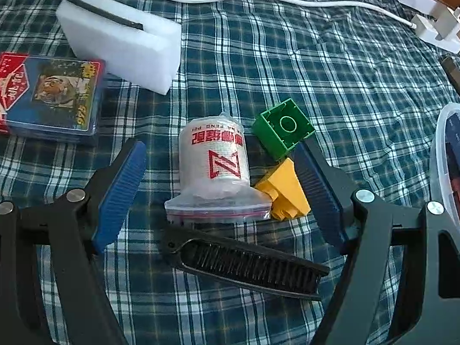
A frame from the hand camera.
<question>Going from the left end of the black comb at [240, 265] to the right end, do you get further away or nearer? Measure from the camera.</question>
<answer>further away</answer>
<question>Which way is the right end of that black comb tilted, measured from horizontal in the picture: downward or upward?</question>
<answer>down</answer>
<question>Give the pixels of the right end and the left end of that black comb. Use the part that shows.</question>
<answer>[326, 282] and [157, 236]</answer>
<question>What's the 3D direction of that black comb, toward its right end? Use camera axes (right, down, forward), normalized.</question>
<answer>(0.92, 0.37, 0.14)</answer>
